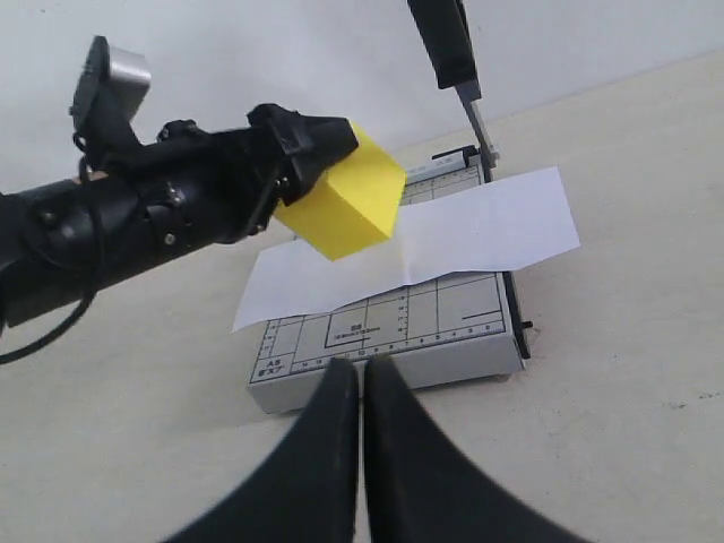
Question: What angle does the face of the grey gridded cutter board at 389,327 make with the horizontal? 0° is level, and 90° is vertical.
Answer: 0°

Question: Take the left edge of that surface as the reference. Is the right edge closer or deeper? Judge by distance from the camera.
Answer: closer

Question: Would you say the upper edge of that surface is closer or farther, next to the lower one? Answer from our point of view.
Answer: farther

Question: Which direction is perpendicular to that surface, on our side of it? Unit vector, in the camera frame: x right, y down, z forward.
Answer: x=-0.38, y=-0.73, z=-0.57

